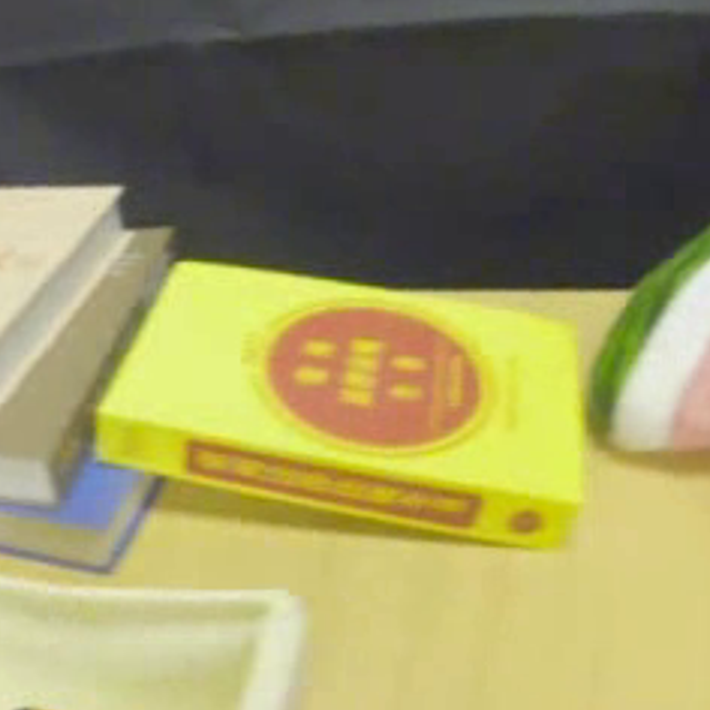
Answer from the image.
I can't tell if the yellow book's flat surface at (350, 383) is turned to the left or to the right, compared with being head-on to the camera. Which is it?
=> Right.
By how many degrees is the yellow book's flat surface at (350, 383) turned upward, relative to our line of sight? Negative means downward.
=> 49
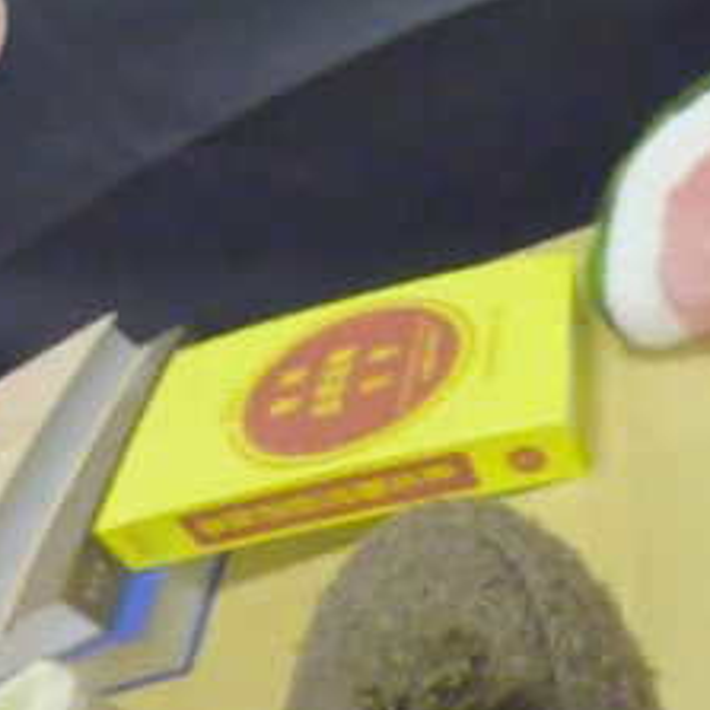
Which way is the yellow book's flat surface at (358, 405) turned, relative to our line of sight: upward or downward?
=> Up.
